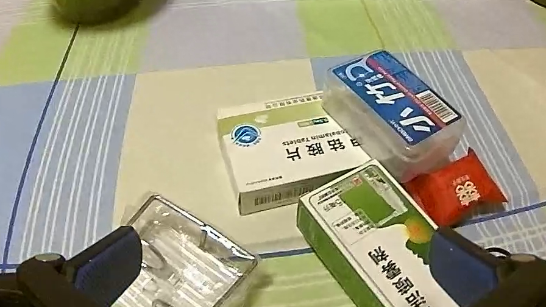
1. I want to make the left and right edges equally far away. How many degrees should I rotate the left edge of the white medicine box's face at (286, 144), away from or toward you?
Turn it away from me by 3 degrees.
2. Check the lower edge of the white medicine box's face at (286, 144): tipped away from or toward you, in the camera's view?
Toward me.
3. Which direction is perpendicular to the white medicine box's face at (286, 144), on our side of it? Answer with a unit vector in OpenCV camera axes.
[0.02, -0.62, -0.79]
